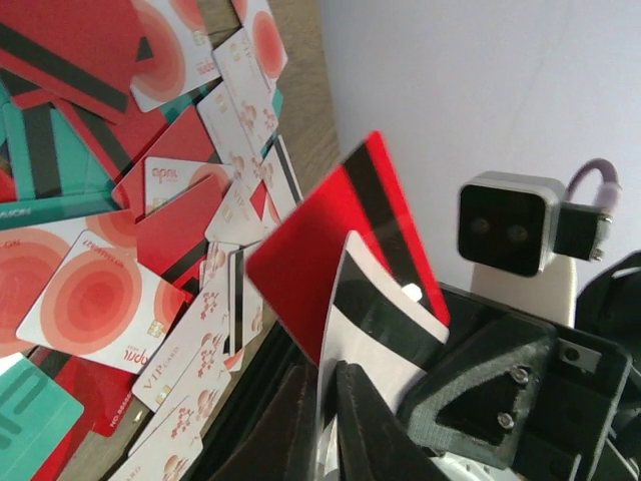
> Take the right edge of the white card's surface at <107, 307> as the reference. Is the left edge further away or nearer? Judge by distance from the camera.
nearer
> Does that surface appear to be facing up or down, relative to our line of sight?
down
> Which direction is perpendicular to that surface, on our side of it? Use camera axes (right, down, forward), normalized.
x=0.90, y=0.13, z=-0.41
